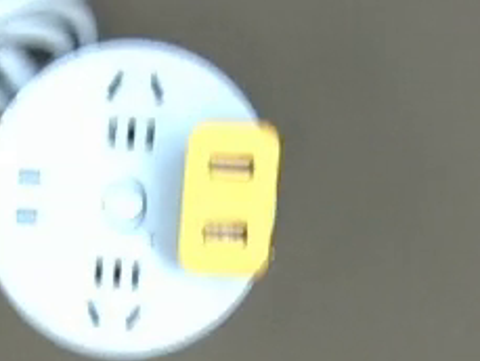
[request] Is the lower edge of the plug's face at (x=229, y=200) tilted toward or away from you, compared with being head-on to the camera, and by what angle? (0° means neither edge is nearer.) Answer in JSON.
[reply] {"direction": "toward", "degrees": 5}
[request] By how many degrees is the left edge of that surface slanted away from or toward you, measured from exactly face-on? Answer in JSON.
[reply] {"direction": "none", "degrees": 0}
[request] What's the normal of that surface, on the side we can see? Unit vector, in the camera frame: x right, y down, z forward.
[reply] x=0.02, y=-0.10, z=-0.99
